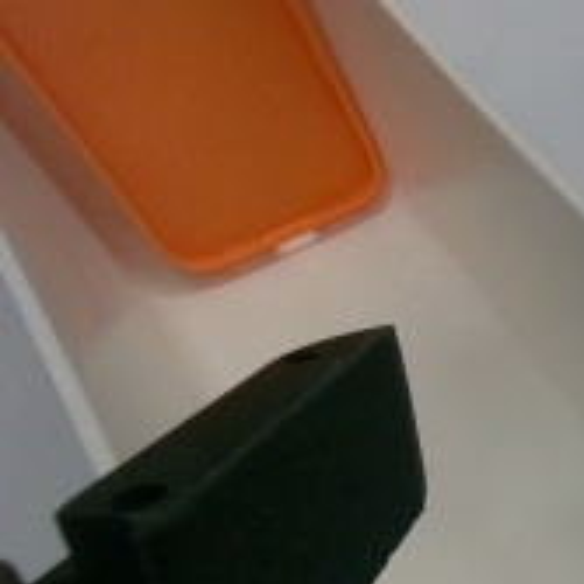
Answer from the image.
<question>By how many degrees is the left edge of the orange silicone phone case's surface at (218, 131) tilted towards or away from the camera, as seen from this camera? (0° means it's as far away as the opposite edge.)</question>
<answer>Towards by 5 degrees.</answer>
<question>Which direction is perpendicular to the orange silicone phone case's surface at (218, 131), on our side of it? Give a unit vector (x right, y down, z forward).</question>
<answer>[0.16, 0.28, -0.95]</answer>
